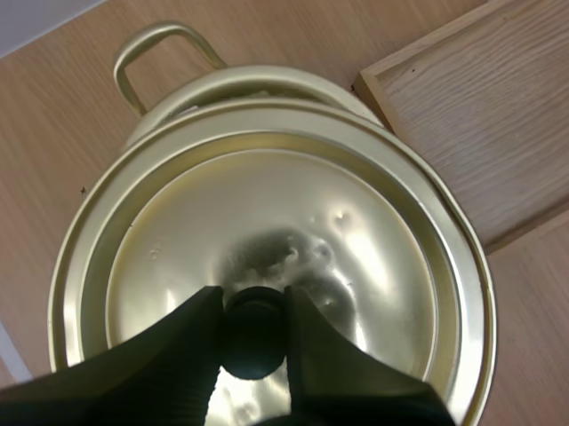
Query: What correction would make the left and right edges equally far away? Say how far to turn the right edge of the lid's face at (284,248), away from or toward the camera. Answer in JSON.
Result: {"turn": "away", "degrees": 5}
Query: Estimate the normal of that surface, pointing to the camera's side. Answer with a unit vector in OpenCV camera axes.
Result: x=-0.08, y=0.04, z=-1.00
